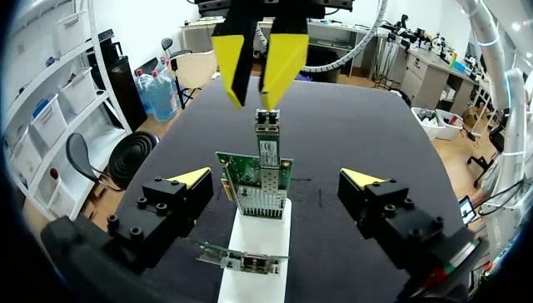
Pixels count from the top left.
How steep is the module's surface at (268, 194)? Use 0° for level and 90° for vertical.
89°
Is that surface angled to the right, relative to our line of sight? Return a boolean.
false
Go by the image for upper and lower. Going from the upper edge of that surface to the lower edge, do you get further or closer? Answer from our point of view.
further
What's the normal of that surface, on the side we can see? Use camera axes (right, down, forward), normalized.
(-0.09, 0.74, -0.66)
